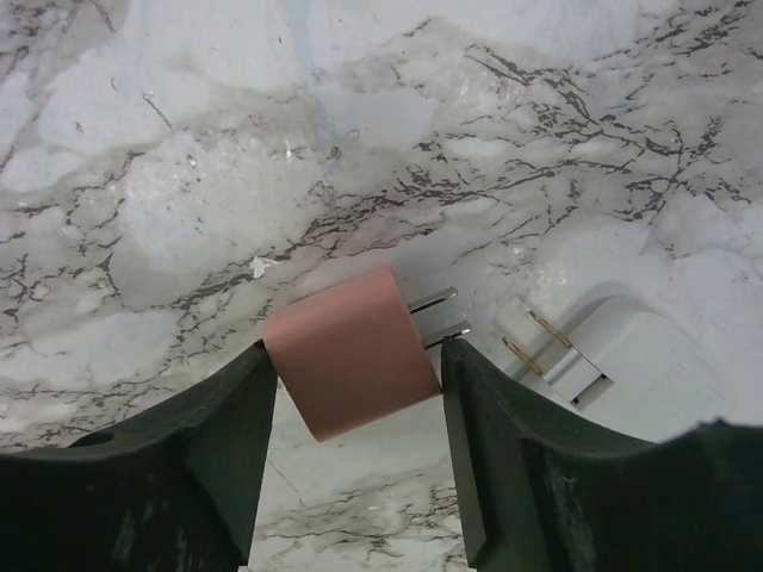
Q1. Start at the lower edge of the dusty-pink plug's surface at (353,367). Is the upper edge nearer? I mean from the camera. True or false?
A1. true

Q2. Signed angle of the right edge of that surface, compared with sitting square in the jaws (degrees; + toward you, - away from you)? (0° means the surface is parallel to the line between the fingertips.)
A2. -3

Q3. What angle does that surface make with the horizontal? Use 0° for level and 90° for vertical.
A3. 6 degrees

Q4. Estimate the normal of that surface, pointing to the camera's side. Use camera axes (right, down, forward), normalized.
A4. x=0.04, y=0.24, z=-0.97

